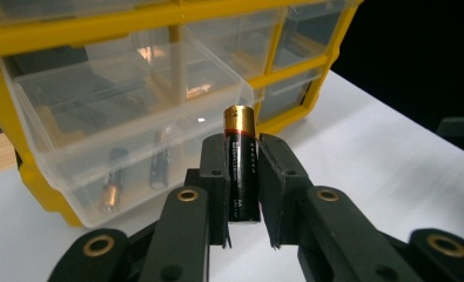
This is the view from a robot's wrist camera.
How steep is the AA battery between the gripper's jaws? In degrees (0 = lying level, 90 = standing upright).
13 deg.
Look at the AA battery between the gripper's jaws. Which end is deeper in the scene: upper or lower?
Upper.
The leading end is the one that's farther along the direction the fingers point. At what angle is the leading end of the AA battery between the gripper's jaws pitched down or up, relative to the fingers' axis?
Up by 44 deg.
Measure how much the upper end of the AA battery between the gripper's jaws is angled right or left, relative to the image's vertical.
Left by 4 deg.
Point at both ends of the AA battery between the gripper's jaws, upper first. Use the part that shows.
(x=238, y=105) and (x=246, y=221)
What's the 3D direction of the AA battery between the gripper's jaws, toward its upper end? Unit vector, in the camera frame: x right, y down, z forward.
x=-0.05, y=-0.88, z=0.48
